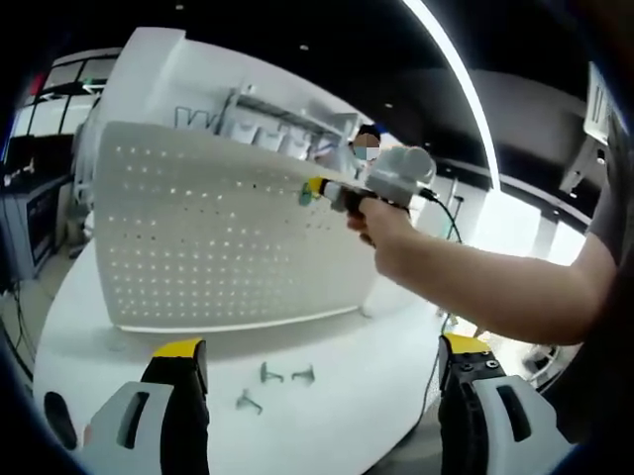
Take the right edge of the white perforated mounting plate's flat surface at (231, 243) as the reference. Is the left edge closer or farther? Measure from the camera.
Closer.
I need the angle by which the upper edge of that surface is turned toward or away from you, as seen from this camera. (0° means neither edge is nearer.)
25° toward me.
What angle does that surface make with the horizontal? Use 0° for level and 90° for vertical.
90°.
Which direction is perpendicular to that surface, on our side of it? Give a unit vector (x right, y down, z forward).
x=0.55, y=0.39, z=-0.74
